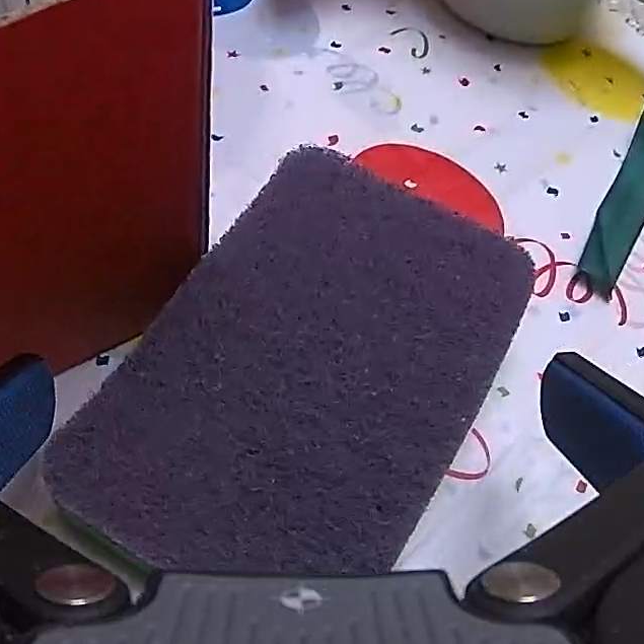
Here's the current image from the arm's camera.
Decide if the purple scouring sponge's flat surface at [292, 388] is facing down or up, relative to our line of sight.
Up
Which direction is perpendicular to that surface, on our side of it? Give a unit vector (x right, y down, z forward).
[0.07, -0.49, -0.87]
